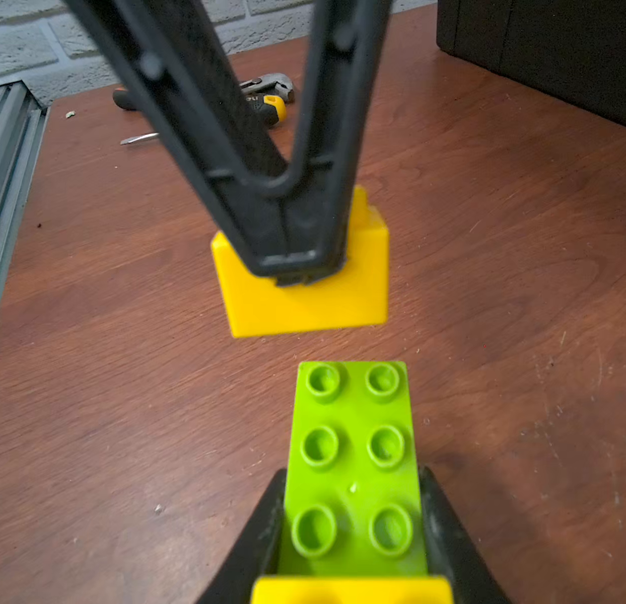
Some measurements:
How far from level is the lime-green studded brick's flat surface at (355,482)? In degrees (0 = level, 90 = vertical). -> 5°
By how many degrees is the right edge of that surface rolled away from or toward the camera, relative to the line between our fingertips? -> toward the camera by 1°
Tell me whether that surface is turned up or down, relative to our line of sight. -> up
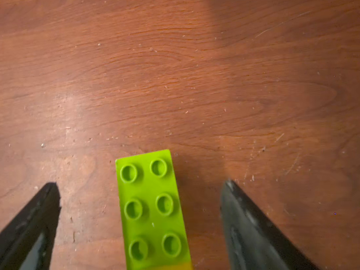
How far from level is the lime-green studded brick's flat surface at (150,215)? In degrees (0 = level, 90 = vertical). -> 7°
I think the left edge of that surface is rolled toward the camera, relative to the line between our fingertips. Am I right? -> no
